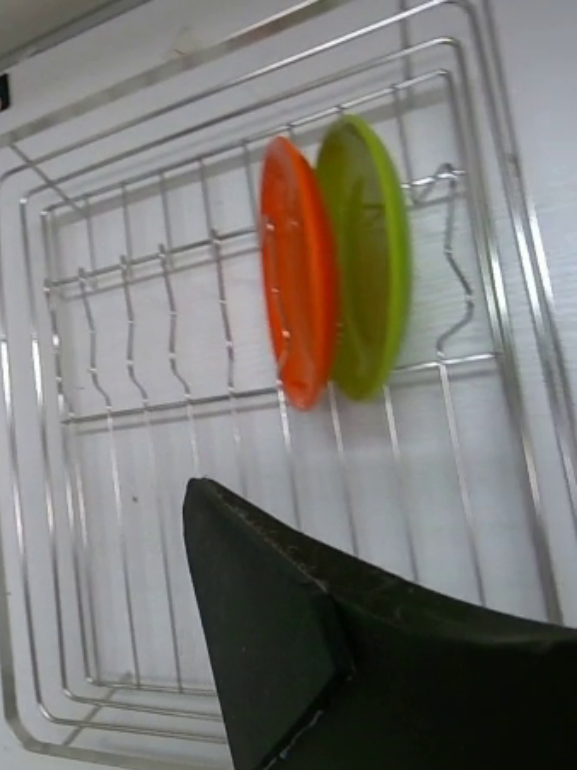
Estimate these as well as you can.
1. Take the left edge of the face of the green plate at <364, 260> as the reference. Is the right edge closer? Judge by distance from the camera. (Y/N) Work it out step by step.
Normal (right, down, forward): (-0.98, 0.08, -0.20)
Result: Y
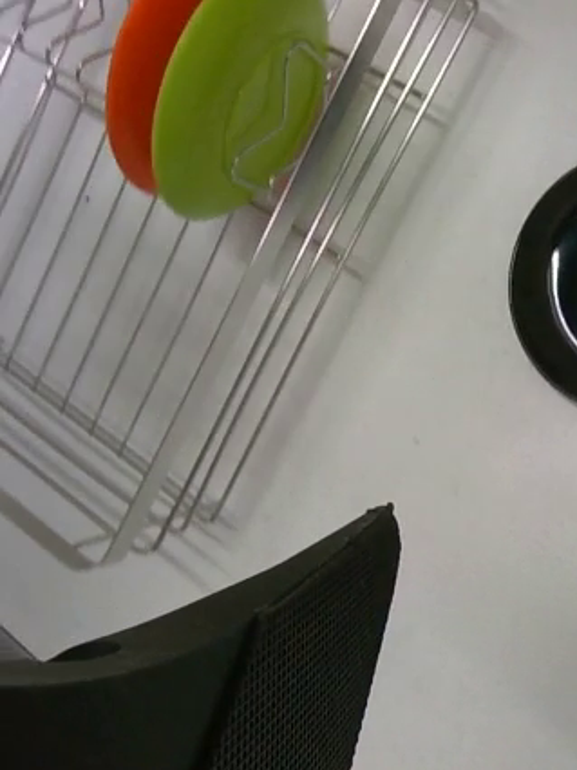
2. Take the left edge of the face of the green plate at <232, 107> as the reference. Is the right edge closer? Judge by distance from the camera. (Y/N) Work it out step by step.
Normal (right, down, forward): (0.68, 0.57, -0.47)
Result: N
